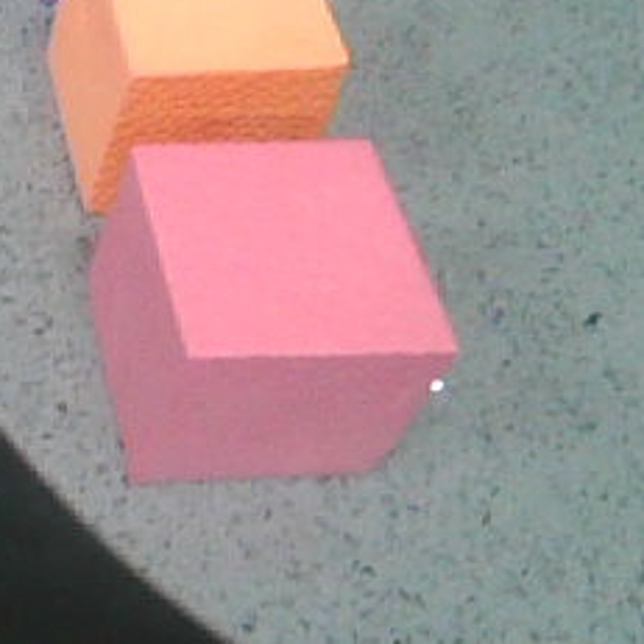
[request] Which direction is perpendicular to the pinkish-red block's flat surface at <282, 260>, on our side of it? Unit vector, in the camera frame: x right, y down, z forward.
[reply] x=0.29, y=-0.55, z=-0.79
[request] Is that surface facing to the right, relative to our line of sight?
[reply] yes
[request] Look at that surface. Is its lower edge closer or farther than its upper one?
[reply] closer
